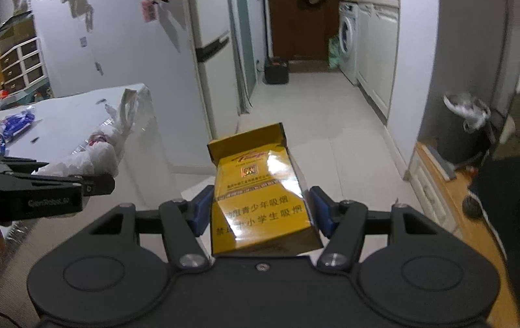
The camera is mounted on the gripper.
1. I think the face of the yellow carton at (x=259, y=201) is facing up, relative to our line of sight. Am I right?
yep
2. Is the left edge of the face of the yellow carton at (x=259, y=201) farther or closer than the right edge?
farther
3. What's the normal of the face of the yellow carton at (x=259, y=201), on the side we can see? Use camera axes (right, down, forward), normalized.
(-0.23, -0.74, -0.63)
